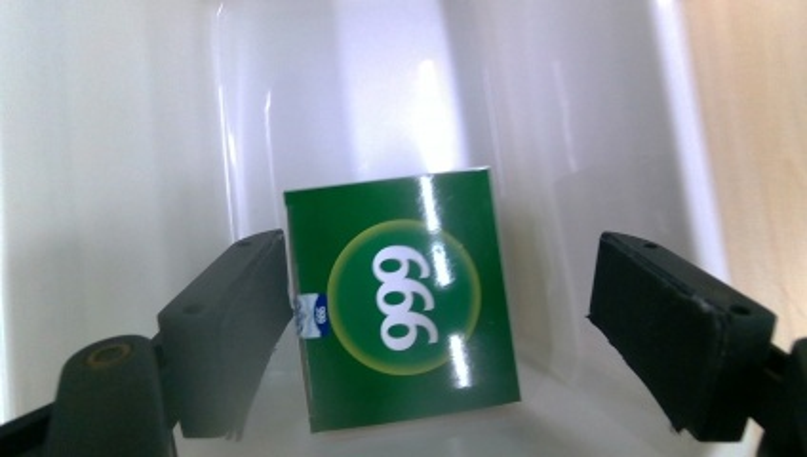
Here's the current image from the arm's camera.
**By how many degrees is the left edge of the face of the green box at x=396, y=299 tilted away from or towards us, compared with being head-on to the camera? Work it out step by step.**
Normal (right, down, forward): [0.03, -0.07, -1.00]
Result: 1° towards

